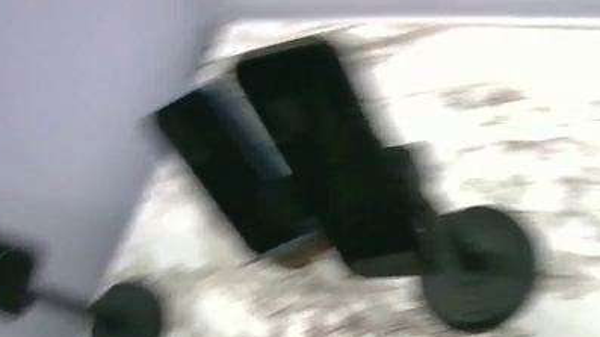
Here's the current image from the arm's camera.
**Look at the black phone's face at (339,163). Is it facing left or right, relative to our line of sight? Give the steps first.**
Normal (right, down, forward): [-0.39, 0.64, -0.67]
Result: left

